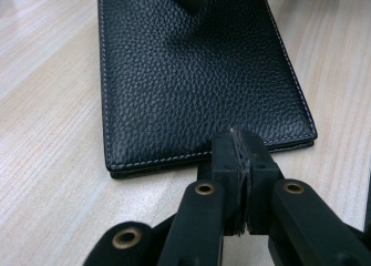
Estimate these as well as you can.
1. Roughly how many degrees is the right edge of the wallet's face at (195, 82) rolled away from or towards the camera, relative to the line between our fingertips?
away from the camera by 4 degrees
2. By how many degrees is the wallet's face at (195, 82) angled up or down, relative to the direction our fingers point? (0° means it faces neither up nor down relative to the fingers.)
up by 41 degrees
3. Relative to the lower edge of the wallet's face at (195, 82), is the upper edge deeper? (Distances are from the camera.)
yep
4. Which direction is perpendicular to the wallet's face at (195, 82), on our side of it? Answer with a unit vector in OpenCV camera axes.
x=-0.04, y=-0.40, z=-0.91
